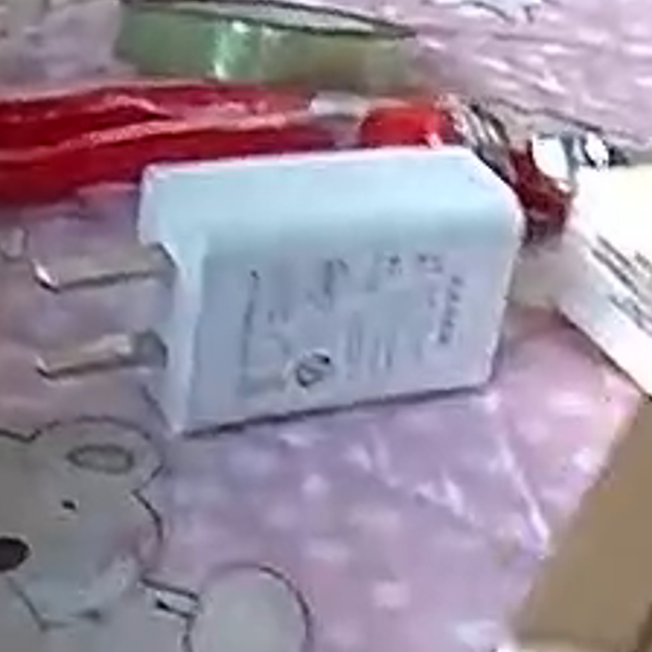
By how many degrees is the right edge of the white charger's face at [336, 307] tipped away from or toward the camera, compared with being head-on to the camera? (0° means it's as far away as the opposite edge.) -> 27° away.
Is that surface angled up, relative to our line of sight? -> No.
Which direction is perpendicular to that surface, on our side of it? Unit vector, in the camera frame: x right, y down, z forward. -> (0.40, 0.45, -0.80)
